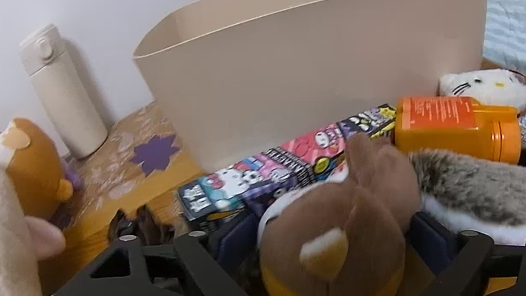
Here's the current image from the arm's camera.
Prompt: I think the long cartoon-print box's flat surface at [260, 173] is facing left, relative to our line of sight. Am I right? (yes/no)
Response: Yes

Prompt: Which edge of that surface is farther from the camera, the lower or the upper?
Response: Upper

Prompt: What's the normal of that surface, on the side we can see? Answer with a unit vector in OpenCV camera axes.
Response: (-0.18, -0.81, -0.56)

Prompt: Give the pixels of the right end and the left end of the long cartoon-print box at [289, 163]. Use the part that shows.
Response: [393, 107] and [185, 219]

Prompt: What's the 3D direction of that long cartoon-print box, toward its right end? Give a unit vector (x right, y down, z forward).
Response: (0.86, -0.42, 0.30)

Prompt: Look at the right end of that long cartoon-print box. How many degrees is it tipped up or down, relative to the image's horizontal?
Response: Up by 28 degrees

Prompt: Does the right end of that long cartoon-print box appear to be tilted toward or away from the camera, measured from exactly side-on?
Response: Away

